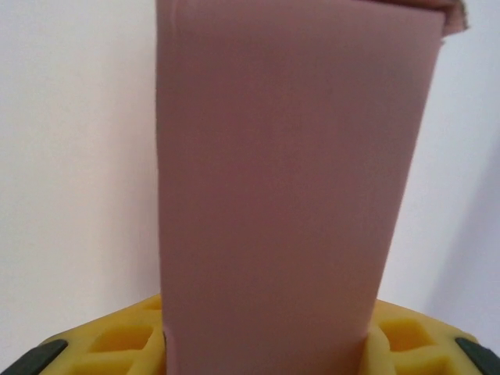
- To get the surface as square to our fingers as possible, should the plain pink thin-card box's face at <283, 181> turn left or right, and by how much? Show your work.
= Normal (right, down, forward): [0.08, 0.34, -0.94]
Fingers: [0.01, -0.44, 0.90]
Result: Turn it left by 5°.
